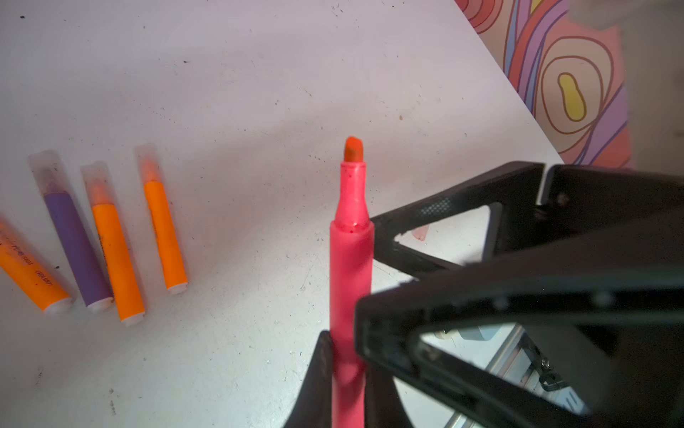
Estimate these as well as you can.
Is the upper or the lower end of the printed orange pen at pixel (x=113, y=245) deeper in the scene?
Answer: The upper end
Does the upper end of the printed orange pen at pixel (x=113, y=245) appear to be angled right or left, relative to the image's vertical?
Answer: Left
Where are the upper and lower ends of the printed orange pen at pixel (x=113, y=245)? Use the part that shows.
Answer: (x=91, y=162) and (x=134, y=324)
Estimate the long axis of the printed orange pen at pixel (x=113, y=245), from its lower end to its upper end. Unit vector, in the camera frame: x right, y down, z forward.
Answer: [-0.42, -0.90, 0.16]
